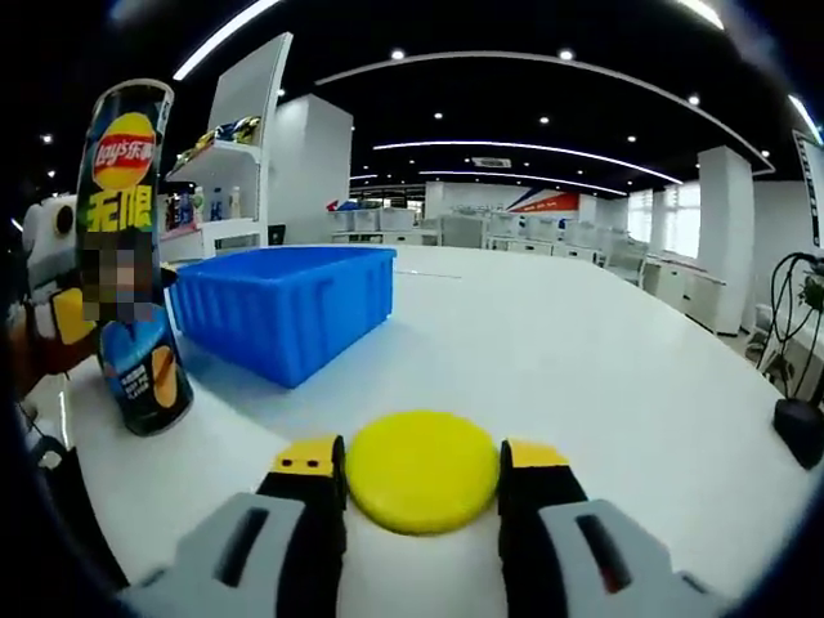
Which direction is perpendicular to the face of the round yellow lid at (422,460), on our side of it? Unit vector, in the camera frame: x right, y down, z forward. [0.04, -0.92, -0.38]
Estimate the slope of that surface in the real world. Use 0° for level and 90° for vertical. 4°
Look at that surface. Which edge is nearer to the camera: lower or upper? lower
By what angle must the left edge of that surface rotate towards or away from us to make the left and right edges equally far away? turn it away from us by 4°
